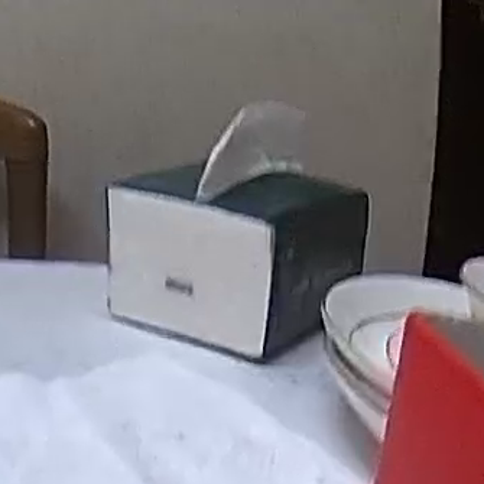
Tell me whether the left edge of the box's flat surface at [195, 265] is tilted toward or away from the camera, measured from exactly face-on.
Away.
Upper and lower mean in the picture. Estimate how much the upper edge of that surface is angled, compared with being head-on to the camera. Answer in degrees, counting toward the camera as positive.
14
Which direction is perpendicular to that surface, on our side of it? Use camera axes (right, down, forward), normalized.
(-0.40, 0.19, -0.90)
